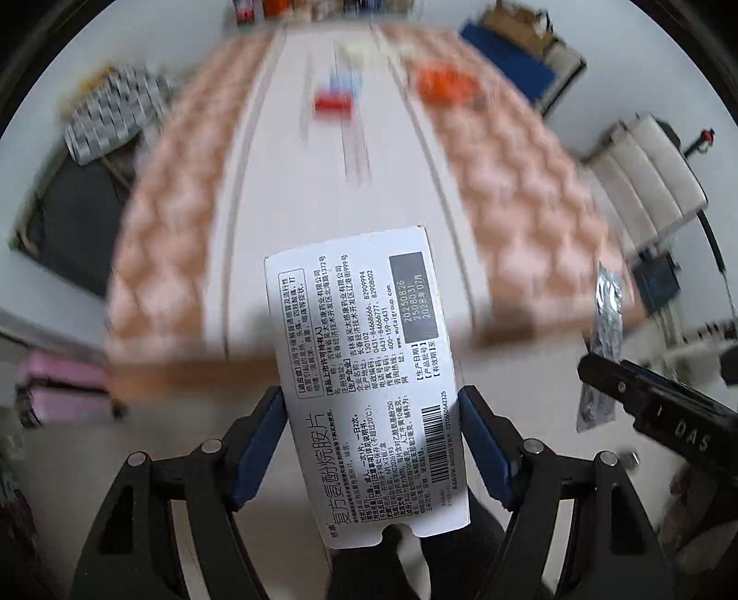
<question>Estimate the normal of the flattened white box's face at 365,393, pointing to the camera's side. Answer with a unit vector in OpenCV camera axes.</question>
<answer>[-0.01, -0.12, -0.99]</answer>
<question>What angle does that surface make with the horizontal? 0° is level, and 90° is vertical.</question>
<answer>11°</answer>
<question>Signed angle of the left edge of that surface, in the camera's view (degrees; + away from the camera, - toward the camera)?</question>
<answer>1</answer>
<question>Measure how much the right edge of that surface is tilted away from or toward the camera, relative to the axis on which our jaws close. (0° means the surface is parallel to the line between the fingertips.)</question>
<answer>0°</answer>
